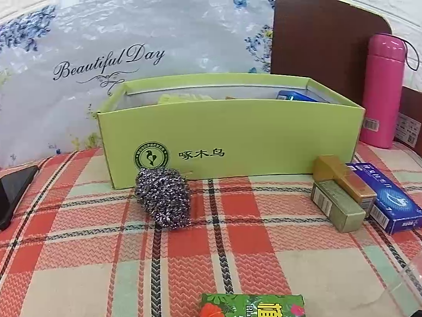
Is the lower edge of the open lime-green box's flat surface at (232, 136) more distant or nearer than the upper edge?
More distant.
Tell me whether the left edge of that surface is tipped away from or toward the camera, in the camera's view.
Toward the camera.
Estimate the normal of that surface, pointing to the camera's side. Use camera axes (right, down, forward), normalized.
(0.13, 0.46, -0.88)
